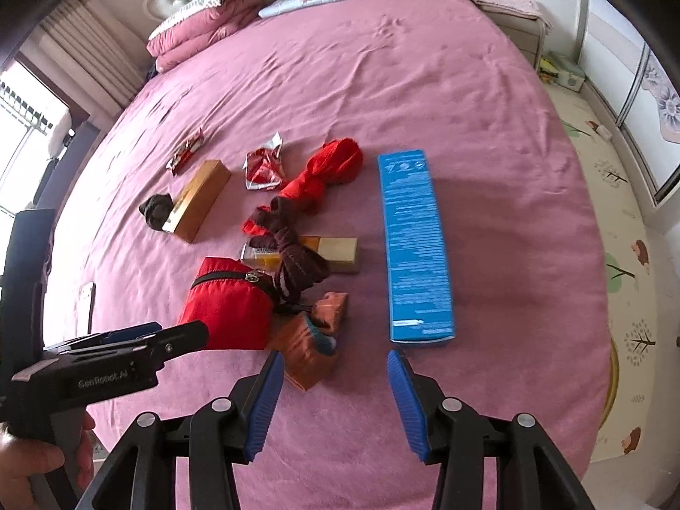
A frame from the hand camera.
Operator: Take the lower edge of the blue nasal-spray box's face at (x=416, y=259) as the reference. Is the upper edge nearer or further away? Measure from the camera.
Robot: Further away.
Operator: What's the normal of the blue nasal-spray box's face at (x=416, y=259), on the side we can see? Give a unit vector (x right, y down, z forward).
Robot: (-0.31, -0.40, -0.86)
